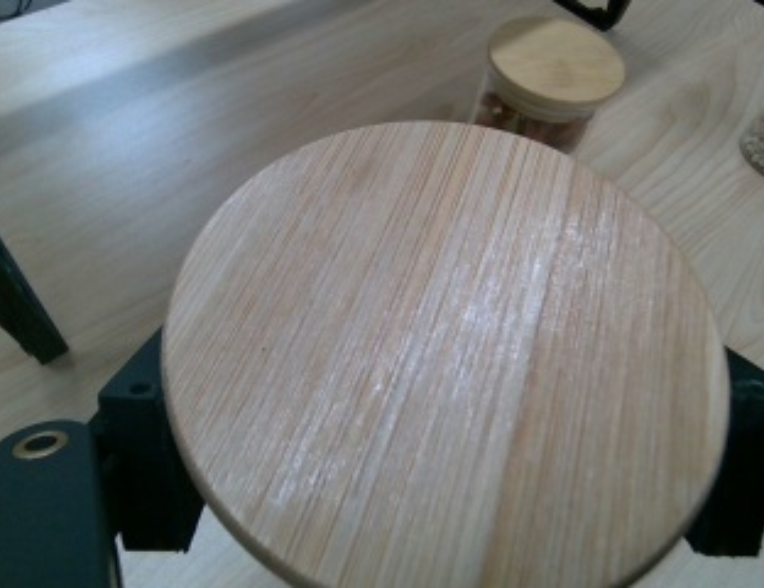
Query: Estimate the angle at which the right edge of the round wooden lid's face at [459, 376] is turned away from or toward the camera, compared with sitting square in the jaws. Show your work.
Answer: Normal (right, down, forward): [0.03, -0.55, -0.83]
Line between the fingertips: [1.00, 0.00, 0.03]
Result: 0 deg
